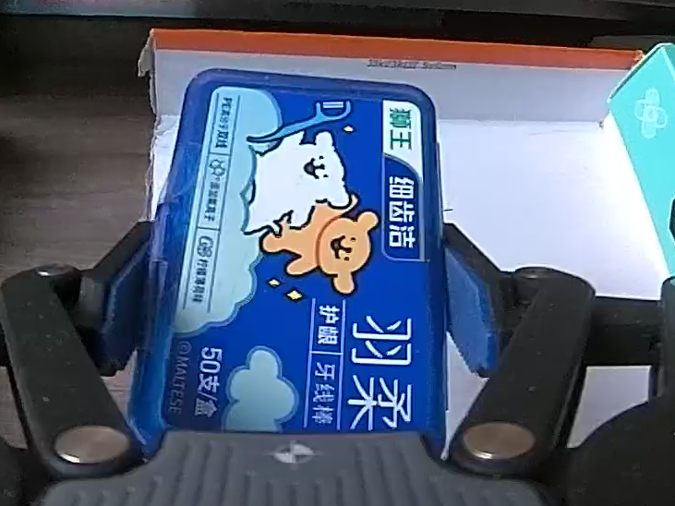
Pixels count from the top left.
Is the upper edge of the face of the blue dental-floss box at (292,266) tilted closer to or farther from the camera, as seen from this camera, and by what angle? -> farther from the camera by 23 degrees
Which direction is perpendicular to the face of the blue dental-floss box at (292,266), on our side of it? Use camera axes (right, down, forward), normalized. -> x=0.11, y=-0.40, z=-0.91
